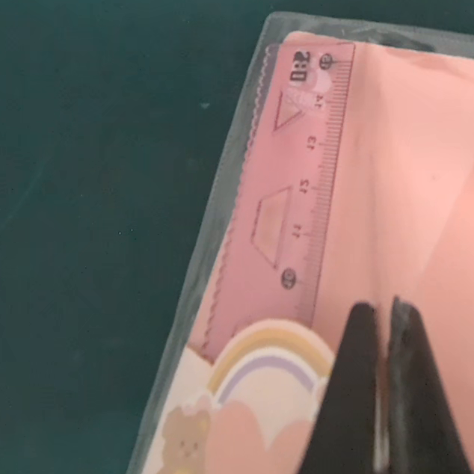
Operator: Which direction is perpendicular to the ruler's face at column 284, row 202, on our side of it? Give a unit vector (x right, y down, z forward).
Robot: (-0.60, -0.17, -0.79)
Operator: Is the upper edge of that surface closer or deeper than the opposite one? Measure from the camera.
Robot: deeper
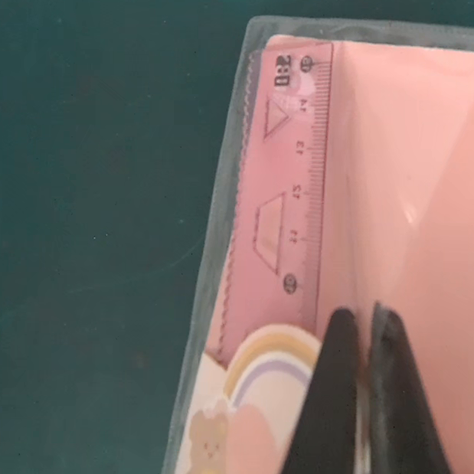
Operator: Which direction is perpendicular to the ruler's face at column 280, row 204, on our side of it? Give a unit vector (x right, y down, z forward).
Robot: (-0.49, -0.05, -0.87)
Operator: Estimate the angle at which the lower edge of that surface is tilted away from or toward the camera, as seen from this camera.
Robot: 6 degrees toward the camera
